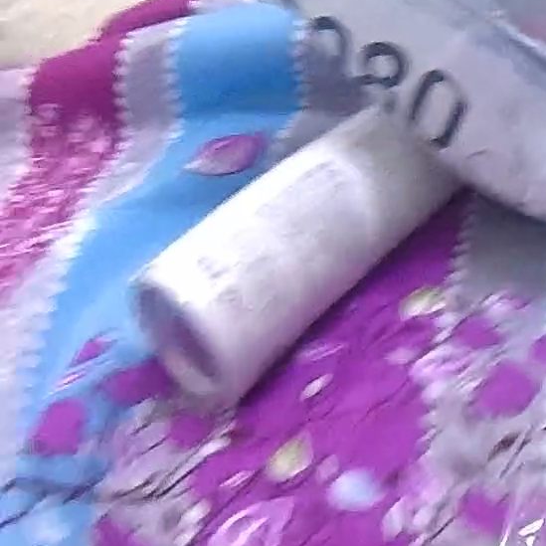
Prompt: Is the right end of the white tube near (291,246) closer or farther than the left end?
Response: Farther.

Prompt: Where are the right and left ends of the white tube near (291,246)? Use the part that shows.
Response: (429,137) and (165,368)

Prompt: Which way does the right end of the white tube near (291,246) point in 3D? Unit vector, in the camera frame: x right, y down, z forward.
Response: (0.69, -0.56, 0.46)

